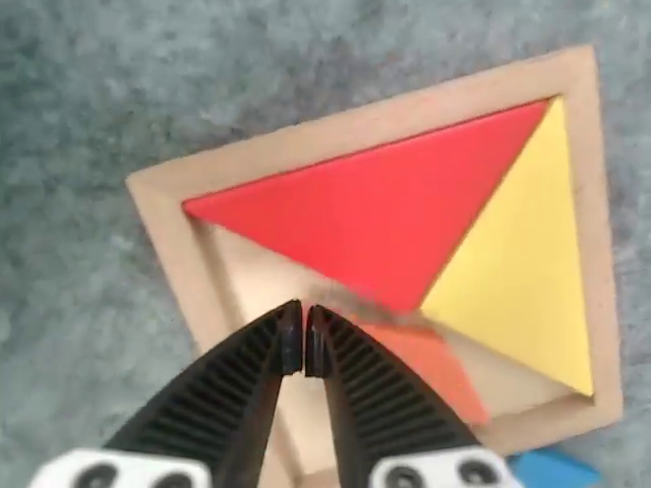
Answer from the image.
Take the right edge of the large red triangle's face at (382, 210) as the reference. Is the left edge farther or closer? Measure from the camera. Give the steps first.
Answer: Normal (right, down, forward): x=0.11, y=0.31, z=-0.94
Result: Closer.
